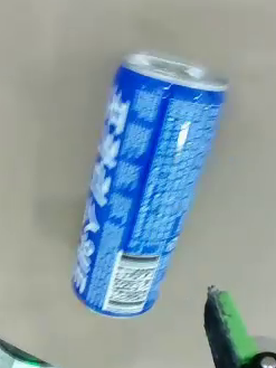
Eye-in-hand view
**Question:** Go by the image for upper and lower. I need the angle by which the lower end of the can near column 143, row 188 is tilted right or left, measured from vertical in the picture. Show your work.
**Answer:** Ends: lower column 107, row 316; upper column 176, row 59
Result: 15 degrees left

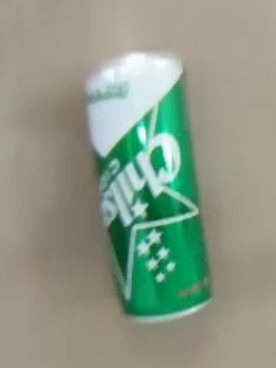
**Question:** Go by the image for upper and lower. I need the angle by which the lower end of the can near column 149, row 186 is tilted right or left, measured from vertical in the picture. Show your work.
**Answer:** Ends: lower column 168, row 319; upper column 136, row 53
Result: 7 degrees right

